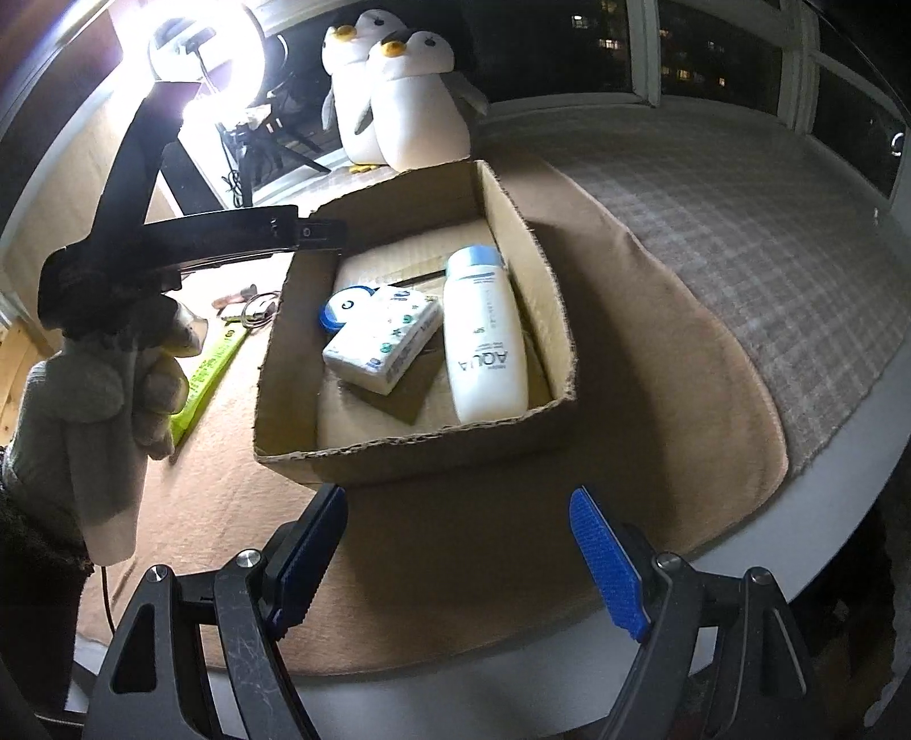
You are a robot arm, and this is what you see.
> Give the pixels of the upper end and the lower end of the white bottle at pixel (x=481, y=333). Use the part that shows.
(x=472, y=245) and (x=489, y=420)
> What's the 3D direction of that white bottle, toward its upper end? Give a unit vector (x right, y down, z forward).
[-0.03, -0.83, 0.56]
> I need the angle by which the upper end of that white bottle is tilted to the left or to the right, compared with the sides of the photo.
To the left by 6°
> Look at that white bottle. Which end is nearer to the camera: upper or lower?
The lower end
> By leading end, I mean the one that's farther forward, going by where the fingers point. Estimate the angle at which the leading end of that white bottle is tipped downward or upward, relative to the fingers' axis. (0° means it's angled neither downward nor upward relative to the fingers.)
Upward by 45°
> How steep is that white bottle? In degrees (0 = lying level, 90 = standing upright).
0°
